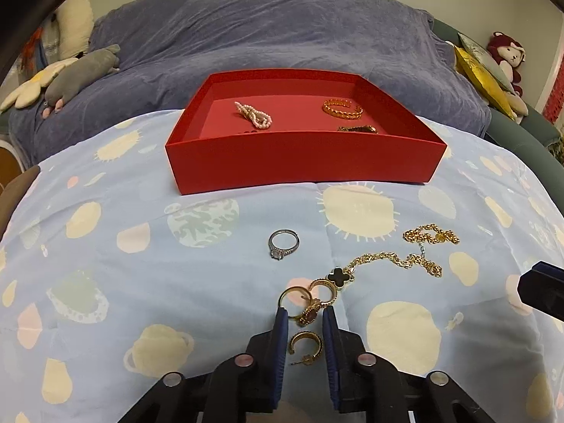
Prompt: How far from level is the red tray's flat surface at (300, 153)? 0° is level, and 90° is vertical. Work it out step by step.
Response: Normal (right, down, forward): (0.14, 0.71, -0.69)
Up: (0.04, -0.69, -0.72)
Result: 90 degrees

